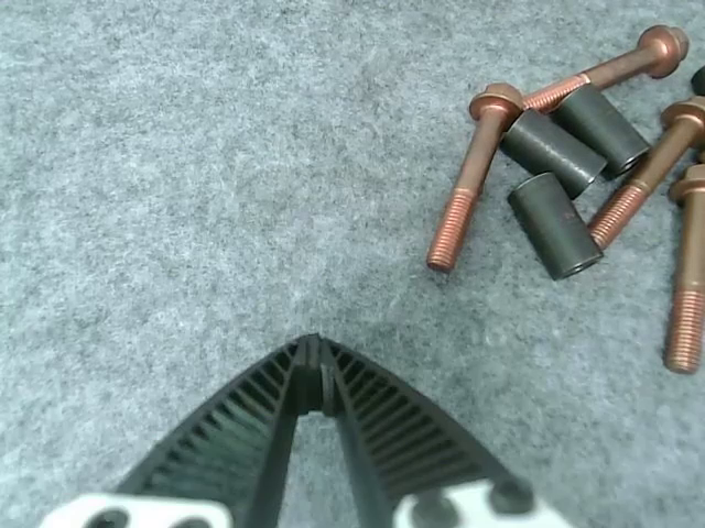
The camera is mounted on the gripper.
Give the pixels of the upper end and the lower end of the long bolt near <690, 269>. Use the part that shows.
<693, 164> and <685, 373>
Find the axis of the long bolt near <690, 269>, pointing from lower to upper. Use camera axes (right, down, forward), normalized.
[0.24, -0.92, 0.31]
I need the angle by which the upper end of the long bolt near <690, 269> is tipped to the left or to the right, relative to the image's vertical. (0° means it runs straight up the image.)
2 deg right
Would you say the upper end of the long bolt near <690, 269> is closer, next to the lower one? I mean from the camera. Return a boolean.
false
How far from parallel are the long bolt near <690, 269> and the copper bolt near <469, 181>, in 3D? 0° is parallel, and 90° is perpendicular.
8 deg
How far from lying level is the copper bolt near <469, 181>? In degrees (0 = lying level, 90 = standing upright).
1 deg
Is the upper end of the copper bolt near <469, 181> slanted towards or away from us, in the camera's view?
away
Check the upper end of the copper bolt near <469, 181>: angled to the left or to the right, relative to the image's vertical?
right
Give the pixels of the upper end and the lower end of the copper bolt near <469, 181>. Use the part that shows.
<504, 83> and <437, 270>
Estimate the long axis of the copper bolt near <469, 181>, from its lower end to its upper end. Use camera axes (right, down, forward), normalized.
[0.37, -0.87, 0.32]
